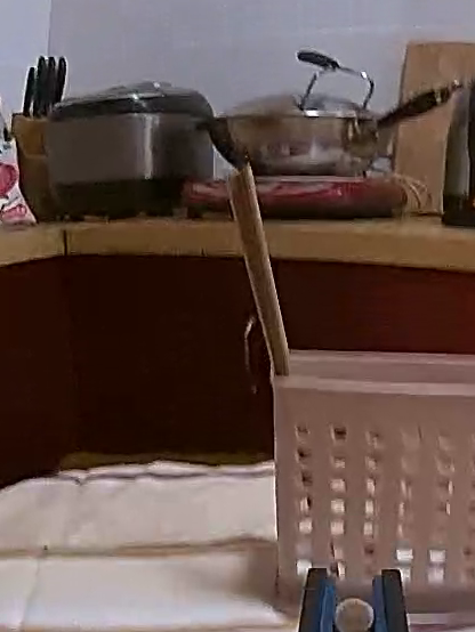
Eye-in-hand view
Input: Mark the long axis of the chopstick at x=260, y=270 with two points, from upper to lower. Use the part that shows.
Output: x=236, y=166 and x=284, y=375
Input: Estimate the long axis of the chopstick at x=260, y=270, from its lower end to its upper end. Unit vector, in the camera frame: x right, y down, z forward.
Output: [-0.24, -0.94, -0.26]
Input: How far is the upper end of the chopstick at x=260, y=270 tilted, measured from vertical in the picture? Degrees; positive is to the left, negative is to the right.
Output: 13
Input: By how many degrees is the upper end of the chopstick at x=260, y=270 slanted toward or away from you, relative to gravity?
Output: 5 degrees toward
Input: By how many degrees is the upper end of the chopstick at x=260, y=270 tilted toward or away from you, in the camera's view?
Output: 12 degrees toward
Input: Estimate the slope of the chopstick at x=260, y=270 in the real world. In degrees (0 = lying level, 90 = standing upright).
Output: 76 degrees
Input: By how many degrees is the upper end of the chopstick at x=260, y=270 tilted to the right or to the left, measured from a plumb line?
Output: 13 degrees left
